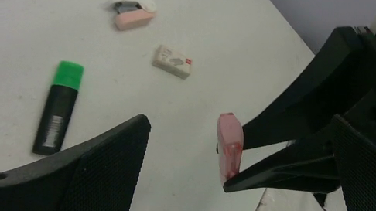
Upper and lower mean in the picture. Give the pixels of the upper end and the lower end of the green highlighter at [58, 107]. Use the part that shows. [71, 62] and [44, 154]
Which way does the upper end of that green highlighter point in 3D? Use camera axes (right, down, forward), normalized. [0.06, -0.91, 0.42]
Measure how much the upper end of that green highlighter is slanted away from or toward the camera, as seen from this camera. 22 deg away.
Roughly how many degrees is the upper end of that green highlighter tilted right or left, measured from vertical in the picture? 16 deg right.
